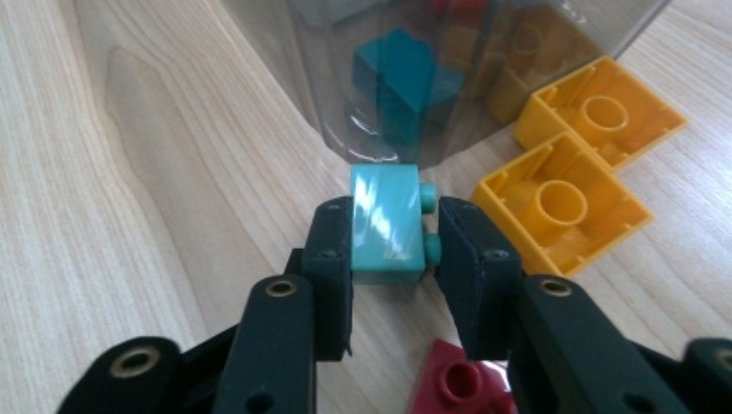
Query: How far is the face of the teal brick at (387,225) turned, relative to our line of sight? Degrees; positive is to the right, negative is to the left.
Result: -1
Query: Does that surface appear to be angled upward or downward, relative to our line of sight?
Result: Upward
